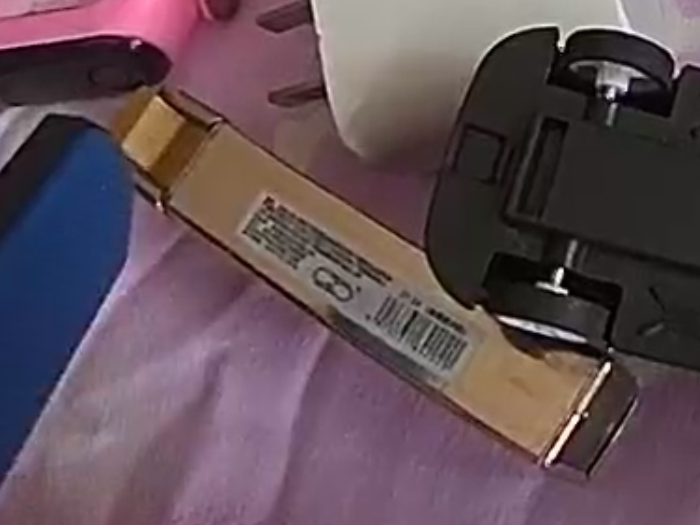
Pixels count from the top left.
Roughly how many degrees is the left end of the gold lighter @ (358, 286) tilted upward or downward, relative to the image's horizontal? Upward by 36°.
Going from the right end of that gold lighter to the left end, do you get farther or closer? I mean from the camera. Farther.
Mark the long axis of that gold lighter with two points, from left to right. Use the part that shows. (125, 102) and (604, 450)
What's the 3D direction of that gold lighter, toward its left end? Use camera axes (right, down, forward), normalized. [-0.70, -0.51, 0.49]
